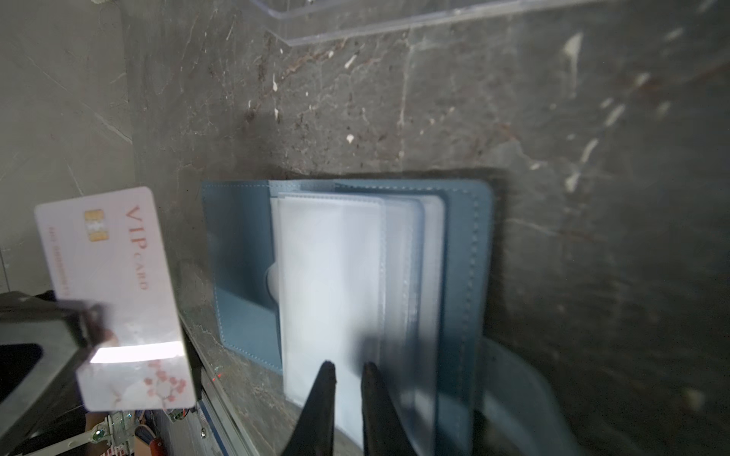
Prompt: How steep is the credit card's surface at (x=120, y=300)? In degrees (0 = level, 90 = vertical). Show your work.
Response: Normal (right, down, forward): x=-0.05, y=0.14, z=-0.99
Up: x=-0.64, y=0.11, z=-0.76
Result: 37°

